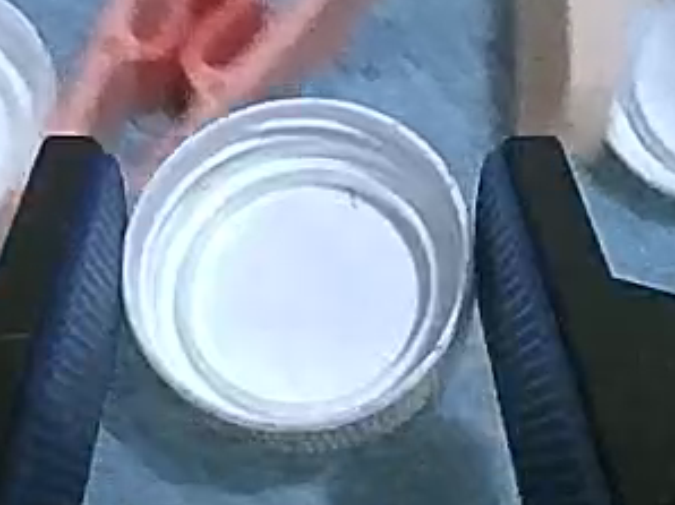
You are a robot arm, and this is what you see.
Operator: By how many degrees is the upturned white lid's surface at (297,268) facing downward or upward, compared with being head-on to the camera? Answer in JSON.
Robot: {"direction": "up", "degrees": 12}
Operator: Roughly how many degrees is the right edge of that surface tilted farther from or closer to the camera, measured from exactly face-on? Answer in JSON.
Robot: {"direction": "closer", "degrees": 4}
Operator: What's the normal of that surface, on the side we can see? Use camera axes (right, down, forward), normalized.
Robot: (-0.04, -0.22, -0.97)
